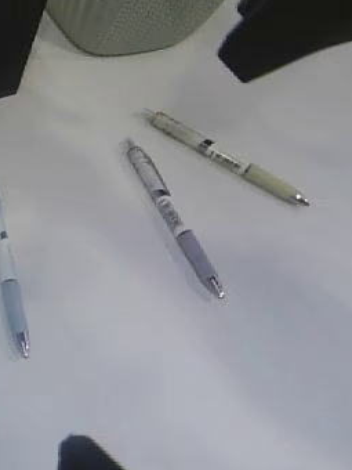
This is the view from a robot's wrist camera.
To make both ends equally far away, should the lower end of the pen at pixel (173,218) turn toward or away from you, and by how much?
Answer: turn it 27° away from me
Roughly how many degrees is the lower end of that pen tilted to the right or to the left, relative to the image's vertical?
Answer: 30° to the right
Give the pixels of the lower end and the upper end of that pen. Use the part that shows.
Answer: (220,299) and (128,139)
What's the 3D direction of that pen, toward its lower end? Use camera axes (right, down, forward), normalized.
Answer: x=0.44, y=0.79, z=-0.42
